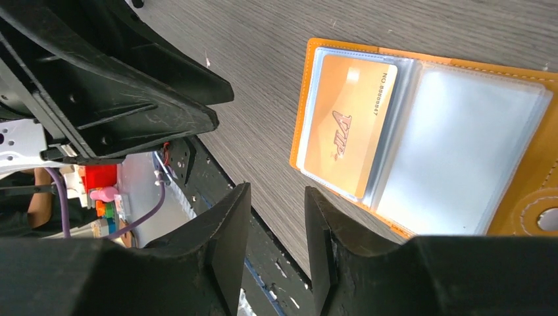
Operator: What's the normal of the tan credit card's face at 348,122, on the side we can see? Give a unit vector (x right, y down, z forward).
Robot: x=-0.74, y=0.16, z=-0.65
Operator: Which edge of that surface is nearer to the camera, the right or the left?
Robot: The right edge
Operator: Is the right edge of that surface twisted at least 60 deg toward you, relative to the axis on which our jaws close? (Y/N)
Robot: N
